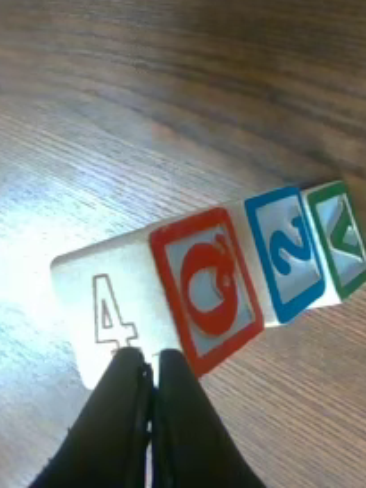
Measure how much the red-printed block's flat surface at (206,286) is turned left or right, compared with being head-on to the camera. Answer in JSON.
{"direction": "right", "degrees": 49}
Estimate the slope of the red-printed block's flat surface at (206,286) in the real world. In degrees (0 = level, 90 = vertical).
87°
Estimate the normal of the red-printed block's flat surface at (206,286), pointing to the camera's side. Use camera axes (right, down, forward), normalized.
(0.72, -0.24, -0.65)
